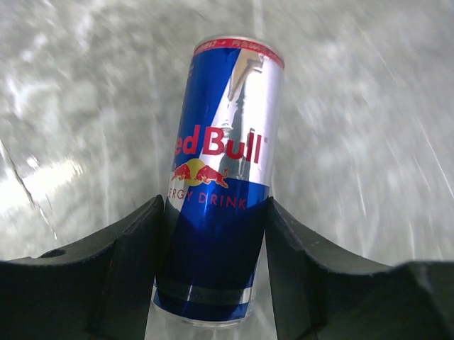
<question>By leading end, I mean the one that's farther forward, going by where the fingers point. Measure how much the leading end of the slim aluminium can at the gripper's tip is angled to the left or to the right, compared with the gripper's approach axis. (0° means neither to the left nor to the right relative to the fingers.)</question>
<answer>To the right by 8°.</answer>
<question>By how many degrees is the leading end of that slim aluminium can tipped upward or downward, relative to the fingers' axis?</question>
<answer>Upward by 31°.</answer>
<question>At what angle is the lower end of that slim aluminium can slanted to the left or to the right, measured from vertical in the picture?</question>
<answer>To the left by 7°.</answer>
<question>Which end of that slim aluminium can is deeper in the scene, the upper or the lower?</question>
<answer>The upper end.</answer>
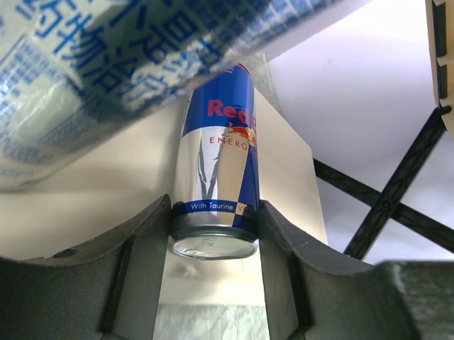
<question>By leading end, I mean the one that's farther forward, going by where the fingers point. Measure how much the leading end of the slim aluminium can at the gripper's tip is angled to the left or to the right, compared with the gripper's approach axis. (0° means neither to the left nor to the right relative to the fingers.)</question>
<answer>To the right by 1°.</answer>
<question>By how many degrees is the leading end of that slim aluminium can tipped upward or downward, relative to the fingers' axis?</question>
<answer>Upward by 9°.</answer>
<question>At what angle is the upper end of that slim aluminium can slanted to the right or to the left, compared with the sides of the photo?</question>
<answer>To the right by 3°.</answer>
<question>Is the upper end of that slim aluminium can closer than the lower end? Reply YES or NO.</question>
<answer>NO</answer>
